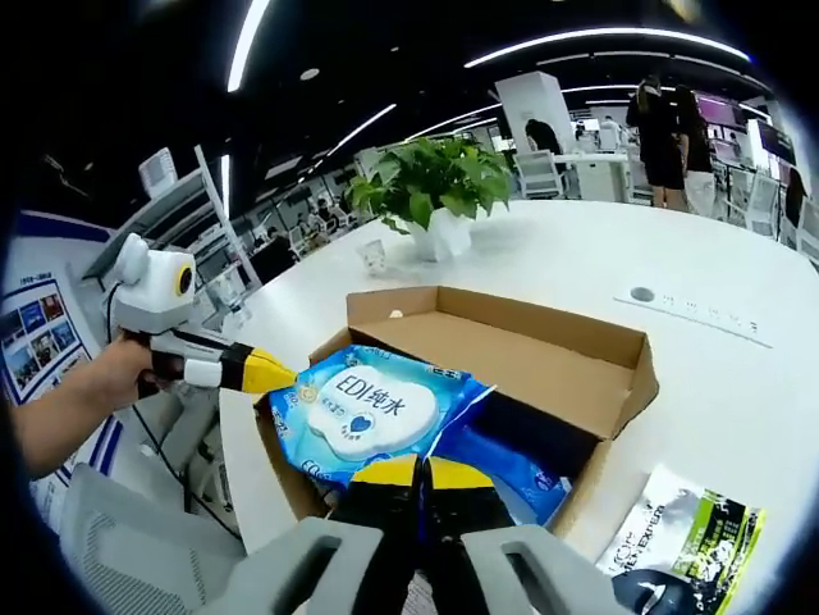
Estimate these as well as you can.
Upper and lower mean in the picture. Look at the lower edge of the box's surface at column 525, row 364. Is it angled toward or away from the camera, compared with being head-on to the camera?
toward the camera
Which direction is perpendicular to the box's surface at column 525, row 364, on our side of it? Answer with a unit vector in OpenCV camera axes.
[0.04, -0.98, -0.19]
